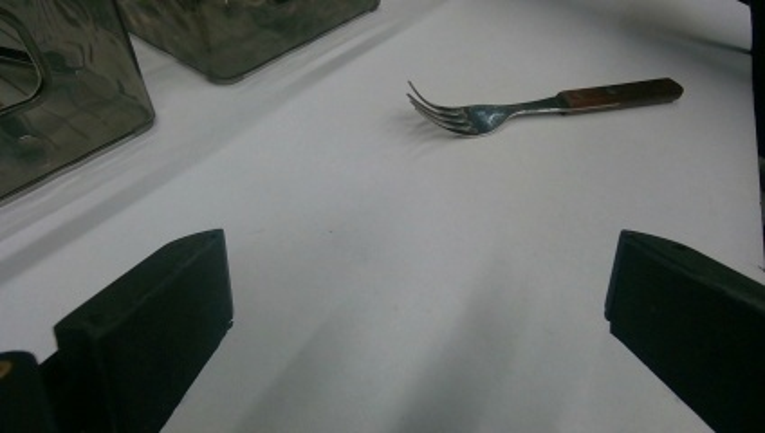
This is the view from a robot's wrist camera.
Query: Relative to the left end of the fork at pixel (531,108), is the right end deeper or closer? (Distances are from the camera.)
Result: Deeper.
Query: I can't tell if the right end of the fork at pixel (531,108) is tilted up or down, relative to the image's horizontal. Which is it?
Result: Up.
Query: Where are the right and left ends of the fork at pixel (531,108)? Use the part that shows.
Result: (683,86) and (411,126)
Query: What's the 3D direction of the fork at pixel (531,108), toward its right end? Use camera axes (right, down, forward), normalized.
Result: x=0.93, y=-0.21, z=0.31
